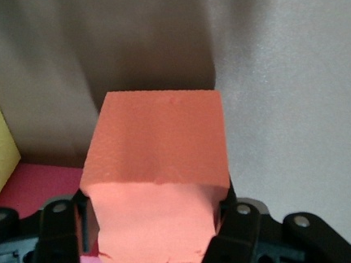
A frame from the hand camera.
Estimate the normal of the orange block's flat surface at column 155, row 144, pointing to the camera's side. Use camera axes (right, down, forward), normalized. x=-0.03, y=-0.67, z=-0.74
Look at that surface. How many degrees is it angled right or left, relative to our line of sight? 5° left
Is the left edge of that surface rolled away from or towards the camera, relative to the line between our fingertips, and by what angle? 0°
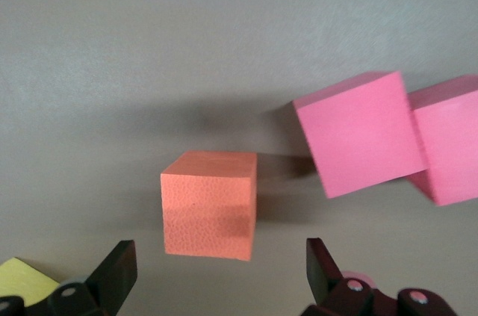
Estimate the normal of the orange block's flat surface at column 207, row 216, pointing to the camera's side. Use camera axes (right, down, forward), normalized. x=-0.14, y=0.26, z=-0.95
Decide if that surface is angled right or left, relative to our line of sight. Left
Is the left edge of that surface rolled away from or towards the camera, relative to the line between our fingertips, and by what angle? 9° away
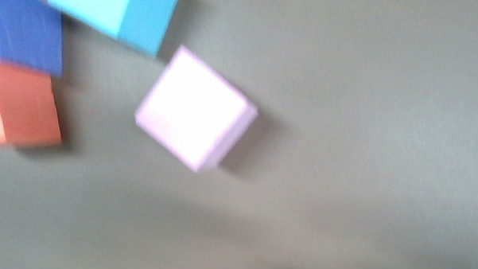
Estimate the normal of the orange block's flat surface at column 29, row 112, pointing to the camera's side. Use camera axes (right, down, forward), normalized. x=0.96, y=-0.11, z=-0.25
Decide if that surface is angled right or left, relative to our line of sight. Right
